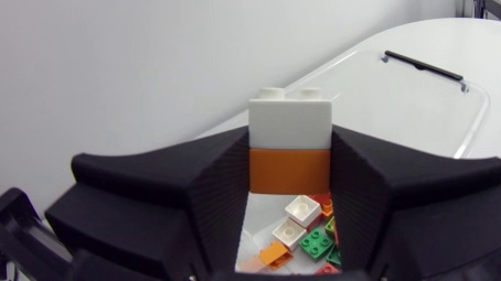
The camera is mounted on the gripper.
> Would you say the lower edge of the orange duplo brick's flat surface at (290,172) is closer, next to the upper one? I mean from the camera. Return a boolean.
False
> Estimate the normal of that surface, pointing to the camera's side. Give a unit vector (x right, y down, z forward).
[-0.17, 0.20, -0.97]
